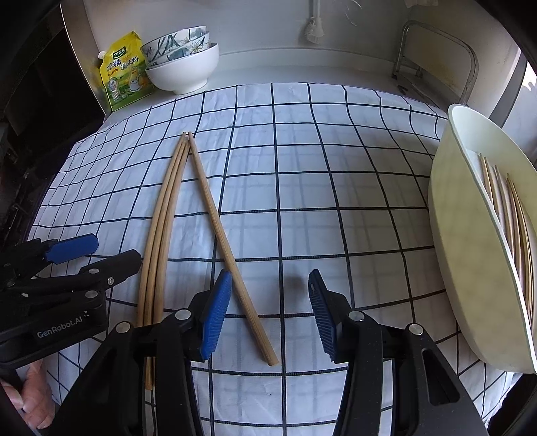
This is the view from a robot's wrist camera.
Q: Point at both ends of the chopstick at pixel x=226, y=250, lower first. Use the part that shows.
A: x=274, y=365 and x=189, y=132
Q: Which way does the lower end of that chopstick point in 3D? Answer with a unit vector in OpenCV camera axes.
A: [0.40, 0.79, -0.48]
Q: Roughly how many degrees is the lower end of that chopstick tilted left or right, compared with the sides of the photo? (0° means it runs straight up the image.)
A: right by 20°
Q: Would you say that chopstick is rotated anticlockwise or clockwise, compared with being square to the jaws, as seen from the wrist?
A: anticlockwise
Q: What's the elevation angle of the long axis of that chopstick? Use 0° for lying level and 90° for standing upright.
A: 1°
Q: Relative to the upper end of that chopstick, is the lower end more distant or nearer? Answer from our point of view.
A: nearer
